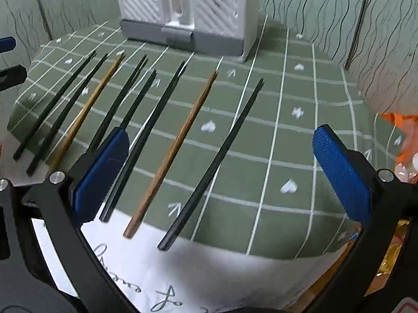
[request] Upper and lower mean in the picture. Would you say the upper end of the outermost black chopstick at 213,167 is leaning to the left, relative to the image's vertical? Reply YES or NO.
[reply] NO
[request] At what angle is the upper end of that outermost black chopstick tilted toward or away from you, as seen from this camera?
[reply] 28 deg away from me
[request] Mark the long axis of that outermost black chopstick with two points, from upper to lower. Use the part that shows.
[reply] 262,79 and 161,251
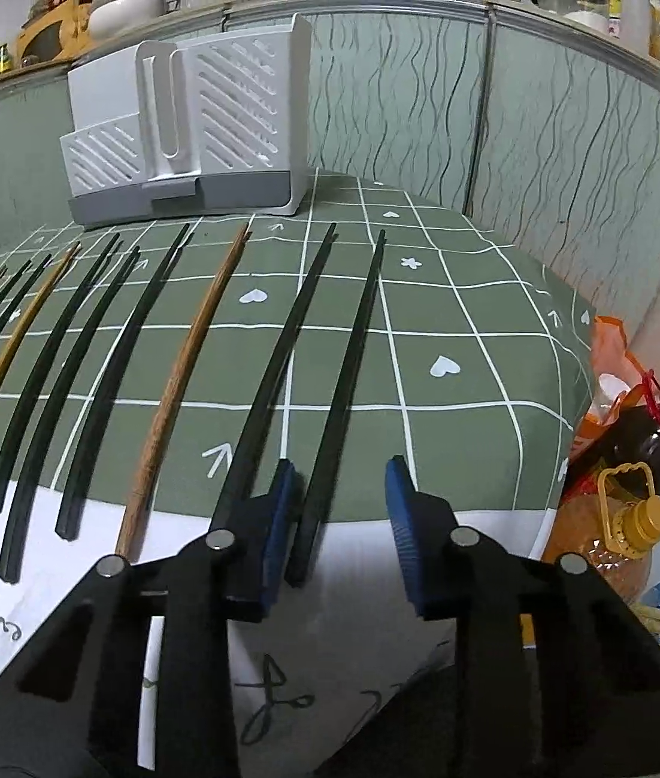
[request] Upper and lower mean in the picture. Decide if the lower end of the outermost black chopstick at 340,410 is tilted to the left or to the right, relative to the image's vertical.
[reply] to the left
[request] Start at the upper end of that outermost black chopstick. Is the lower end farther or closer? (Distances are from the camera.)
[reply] closer
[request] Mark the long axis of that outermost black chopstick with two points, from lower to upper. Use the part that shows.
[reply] 294,587 and 384,231
